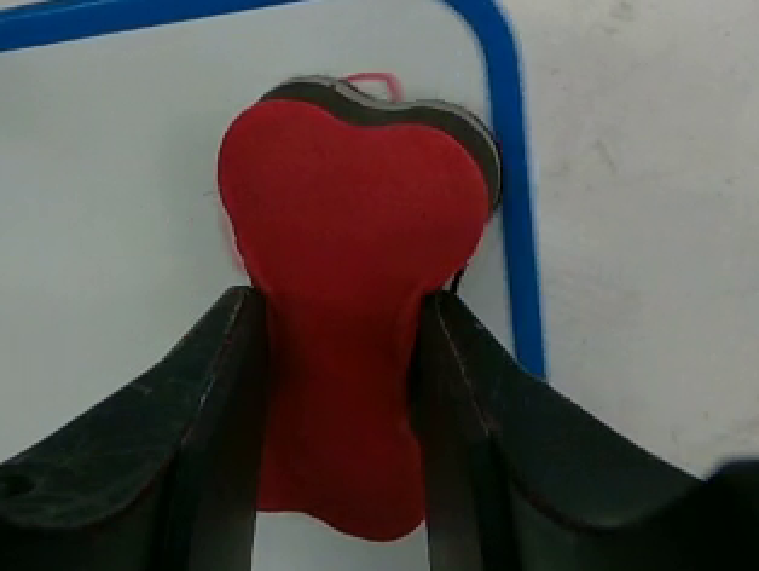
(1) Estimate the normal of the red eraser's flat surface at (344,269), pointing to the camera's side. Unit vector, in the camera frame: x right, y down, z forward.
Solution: (-0.13, 0.31, -0.94)
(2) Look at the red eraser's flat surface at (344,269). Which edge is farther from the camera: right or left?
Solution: The left edge.
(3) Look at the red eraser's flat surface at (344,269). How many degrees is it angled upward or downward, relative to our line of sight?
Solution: Downward by 17°.
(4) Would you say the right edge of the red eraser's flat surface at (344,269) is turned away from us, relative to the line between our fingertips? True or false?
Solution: False.
